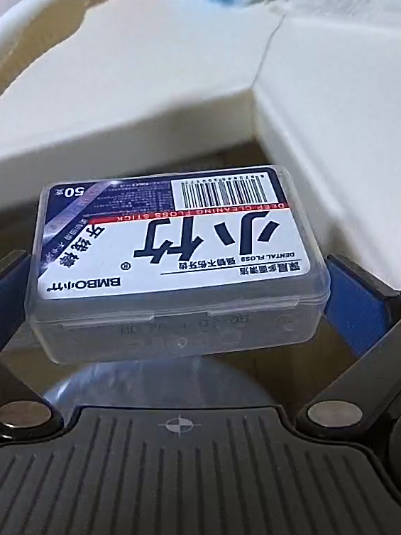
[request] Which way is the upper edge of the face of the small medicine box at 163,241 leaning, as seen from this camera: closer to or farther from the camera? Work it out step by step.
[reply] Normal (right, down, forward): (-0.01, -0.63, -0.77)
Result: farther
